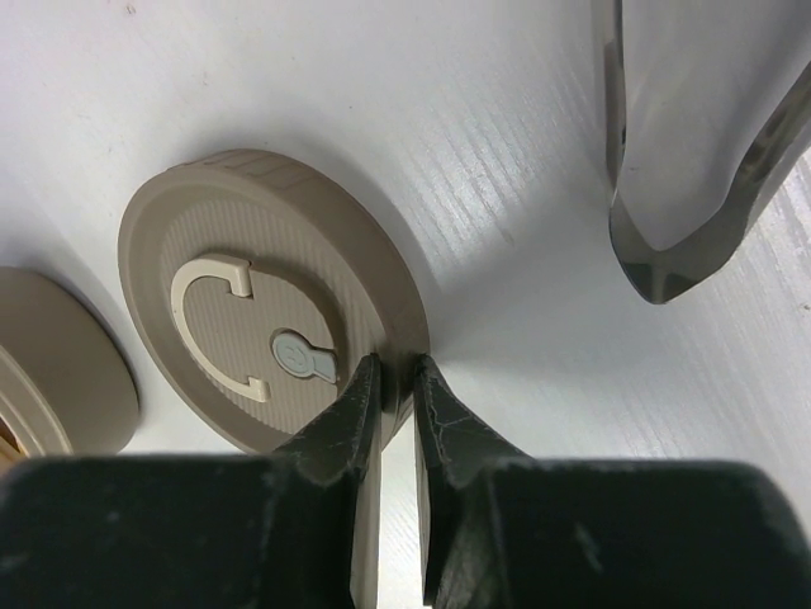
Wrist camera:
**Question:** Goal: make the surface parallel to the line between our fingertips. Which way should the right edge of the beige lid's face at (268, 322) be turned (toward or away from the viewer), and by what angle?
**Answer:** Turn it away from the viewer by 27 deg

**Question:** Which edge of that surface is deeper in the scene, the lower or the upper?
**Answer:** The lower edge

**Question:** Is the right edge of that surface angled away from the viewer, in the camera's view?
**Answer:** No

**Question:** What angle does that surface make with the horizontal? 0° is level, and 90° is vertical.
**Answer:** 2 deg

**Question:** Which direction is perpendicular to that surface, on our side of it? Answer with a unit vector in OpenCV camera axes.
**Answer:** x=-0.45, y=0.47, z=-0.76

